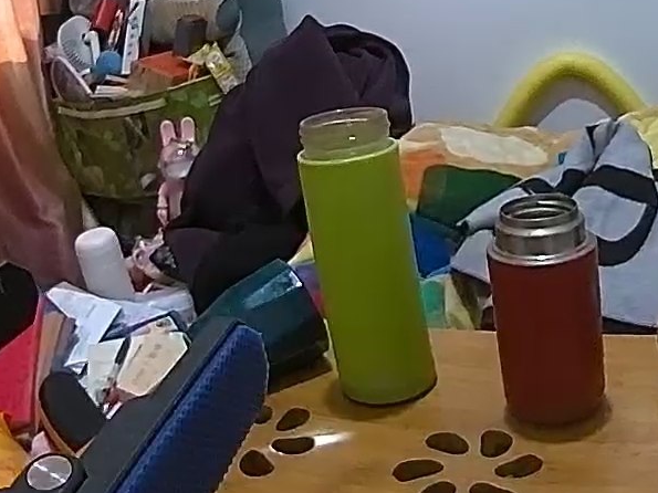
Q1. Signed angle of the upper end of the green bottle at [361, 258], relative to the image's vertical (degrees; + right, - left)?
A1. -10

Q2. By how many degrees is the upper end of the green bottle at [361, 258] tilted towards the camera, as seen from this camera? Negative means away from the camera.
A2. 21

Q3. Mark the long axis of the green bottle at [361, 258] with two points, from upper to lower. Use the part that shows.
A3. [338, 110] and [392, 404]

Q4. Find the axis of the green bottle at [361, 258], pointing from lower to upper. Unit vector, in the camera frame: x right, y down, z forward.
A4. x=-0.17, y=-0.93, z=-0.33

